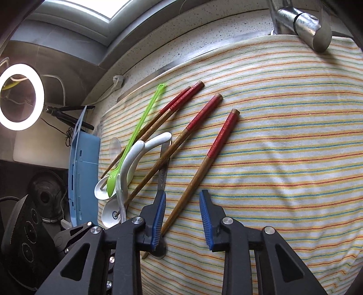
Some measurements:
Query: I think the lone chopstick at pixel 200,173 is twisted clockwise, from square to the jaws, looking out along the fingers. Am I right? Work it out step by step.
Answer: Ends: lower 160,235; upper 236,109
Axis, upper to lower (right, down, forward): [-0.47, 0.87, 0.18]
Fingers: [0.00, -0.19, 0.98]
Result: yes
